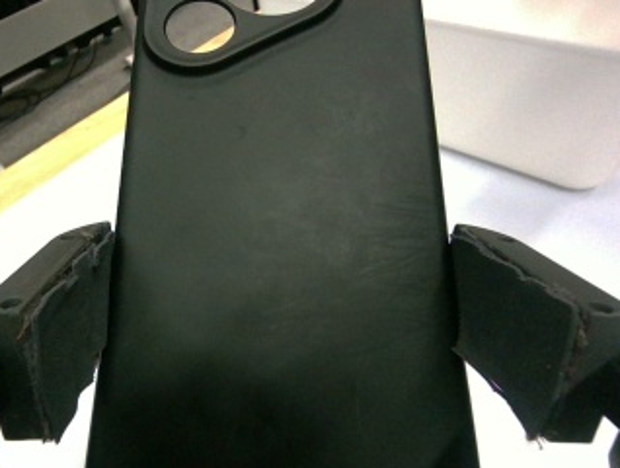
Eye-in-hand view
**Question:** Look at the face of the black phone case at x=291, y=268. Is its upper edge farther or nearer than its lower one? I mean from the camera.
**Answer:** farther

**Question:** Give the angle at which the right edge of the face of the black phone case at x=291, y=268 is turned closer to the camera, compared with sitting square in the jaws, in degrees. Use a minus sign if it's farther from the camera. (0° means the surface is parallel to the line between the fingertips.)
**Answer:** 2

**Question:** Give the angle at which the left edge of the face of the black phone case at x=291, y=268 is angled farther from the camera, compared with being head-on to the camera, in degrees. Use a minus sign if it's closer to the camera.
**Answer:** -5

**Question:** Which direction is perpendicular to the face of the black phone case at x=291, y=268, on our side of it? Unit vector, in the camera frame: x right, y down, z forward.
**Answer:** [0.13, -0.27, -0.95]

